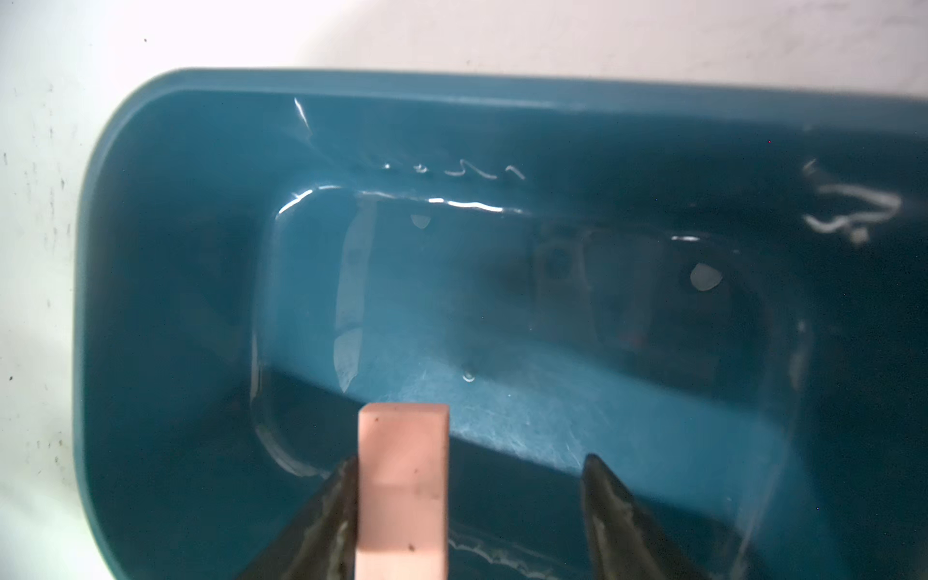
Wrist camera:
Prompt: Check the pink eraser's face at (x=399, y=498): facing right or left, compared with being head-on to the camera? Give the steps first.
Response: Normal (right, down, forward): (-0.08, -0.15, -0.98)
Result: Left.

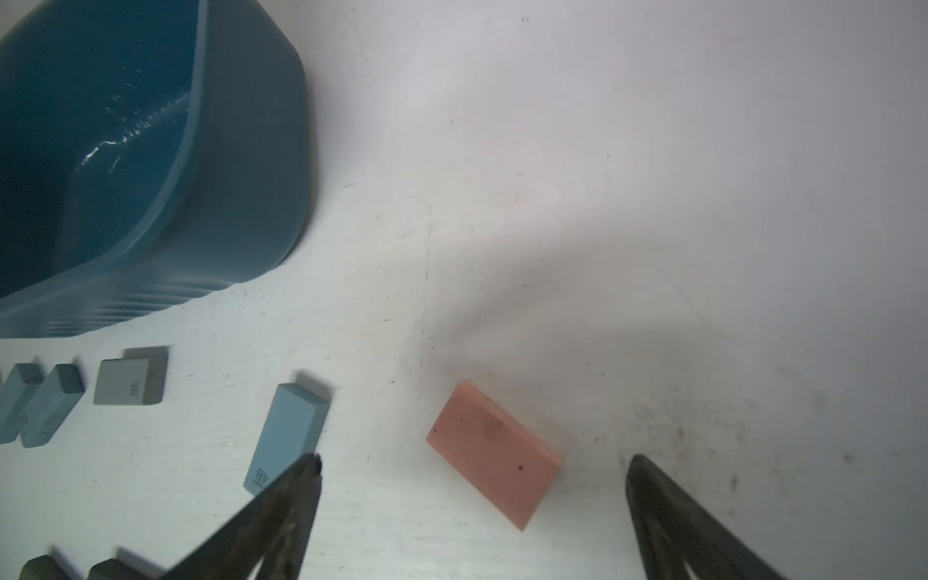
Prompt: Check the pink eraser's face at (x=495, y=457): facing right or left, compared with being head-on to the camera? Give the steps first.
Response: Normal (right, down, forward): (-0.37, -0.20, -0.91)
Result: Left.

